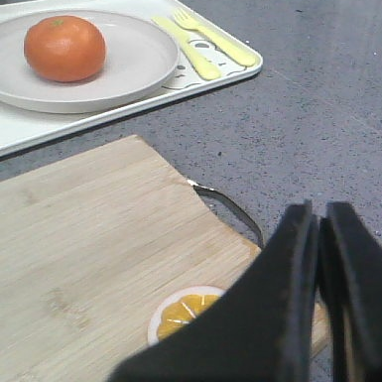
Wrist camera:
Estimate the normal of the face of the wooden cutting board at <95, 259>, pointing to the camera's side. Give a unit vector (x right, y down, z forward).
(0.00, -0.73, -0.69)
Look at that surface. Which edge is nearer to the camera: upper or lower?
the lower edge
